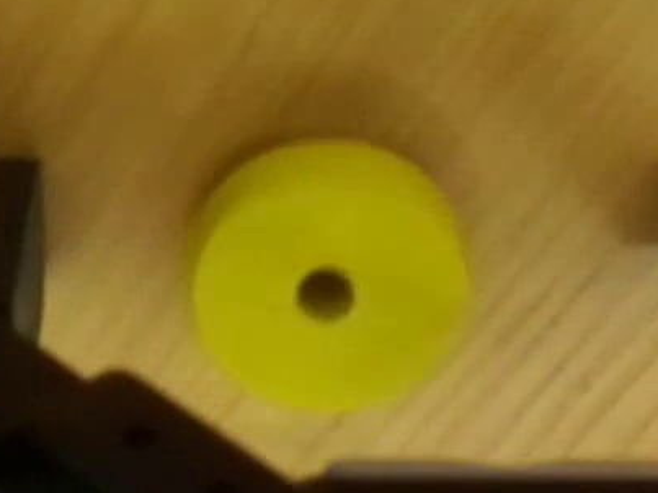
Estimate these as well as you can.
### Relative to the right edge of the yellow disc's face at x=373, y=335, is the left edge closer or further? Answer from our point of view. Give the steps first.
Normal (right, down, forward): (0.15, 0.47, -0.87)
Result: closer

